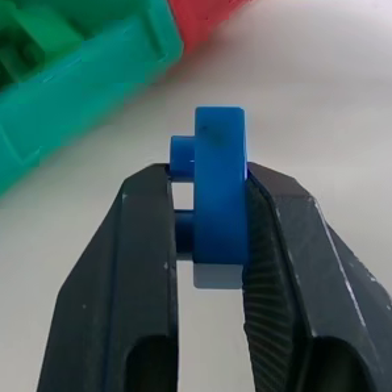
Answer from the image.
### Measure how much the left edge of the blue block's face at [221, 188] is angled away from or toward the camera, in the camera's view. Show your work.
Normal (right, down, forward): x=0.00, y=-0.44, z=-0.90
Result: 3° toward

